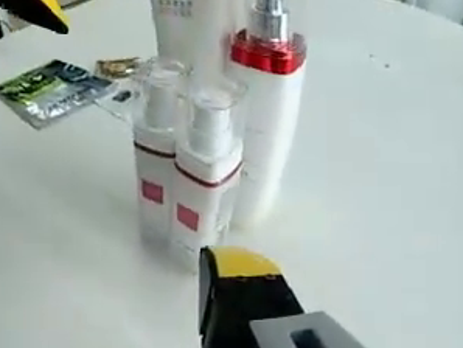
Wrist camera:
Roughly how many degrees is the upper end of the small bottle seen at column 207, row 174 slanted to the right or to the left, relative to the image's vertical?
8° right.
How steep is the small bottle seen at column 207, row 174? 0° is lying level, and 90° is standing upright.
84°.
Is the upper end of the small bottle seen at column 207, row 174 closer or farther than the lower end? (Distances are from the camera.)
Closer.
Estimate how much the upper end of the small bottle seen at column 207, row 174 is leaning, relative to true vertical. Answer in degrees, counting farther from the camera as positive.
6
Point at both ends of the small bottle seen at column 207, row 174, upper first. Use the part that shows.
column 215, row 80 and column 190, row 267
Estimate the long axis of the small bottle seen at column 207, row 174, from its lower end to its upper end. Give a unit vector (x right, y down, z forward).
(0.13, -0.79, -0.60)
